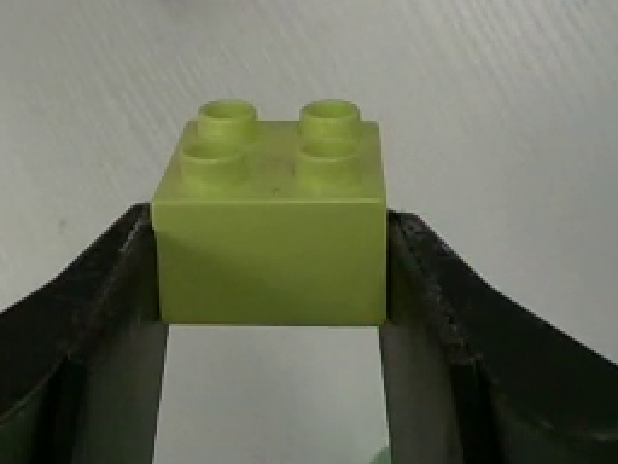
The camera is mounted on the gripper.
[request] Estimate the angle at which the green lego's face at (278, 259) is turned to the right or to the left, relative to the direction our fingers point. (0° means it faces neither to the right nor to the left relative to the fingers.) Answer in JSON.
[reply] {"direction": "left", "degrees": 3}
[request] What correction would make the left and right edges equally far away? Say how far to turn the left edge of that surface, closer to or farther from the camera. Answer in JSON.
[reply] {"turn": "closer", "degrees": 4}
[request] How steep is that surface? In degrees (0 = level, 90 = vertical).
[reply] 24°
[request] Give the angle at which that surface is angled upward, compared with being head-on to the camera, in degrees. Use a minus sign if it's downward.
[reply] -29
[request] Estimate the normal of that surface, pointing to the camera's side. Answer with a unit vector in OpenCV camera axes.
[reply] [-0.03, 0.46, -0.89]
